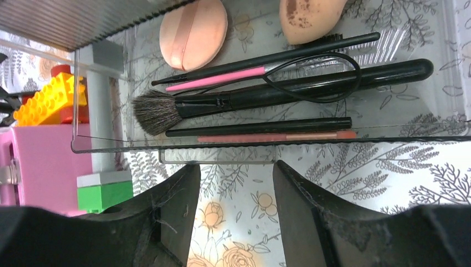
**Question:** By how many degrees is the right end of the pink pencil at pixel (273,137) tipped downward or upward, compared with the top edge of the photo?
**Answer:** Up by 2 degrees

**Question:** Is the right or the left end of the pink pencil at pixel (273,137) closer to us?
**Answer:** Right

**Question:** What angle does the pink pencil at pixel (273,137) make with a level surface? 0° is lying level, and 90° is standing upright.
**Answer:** 1 degree

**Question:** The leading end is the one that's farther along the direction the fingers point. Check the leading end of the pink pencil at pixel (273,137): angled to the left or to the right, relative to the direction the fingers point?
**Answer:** Left

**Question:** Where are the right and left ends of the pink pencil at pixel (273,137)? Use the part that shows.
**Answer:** (356,135) and (197,140)

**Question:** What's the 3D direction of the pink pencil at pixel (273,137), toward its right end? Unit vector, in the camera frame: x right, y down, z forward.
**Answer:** [0.89, -0.04, -0.46]

